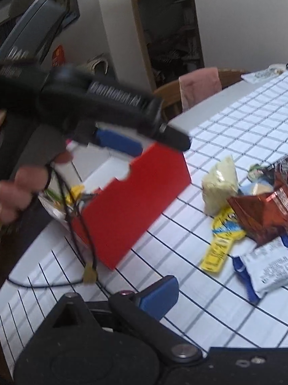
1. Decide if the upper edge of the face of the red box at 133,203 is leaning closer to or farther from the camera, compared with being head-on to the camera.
Closer to the camera
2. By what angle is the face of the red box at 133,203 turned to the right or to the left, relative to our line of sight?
To the right by 38 degrees
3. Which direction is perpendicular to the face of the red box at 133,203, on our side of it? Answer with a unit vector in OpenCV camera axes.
[0.62, 0.26, -0.74]
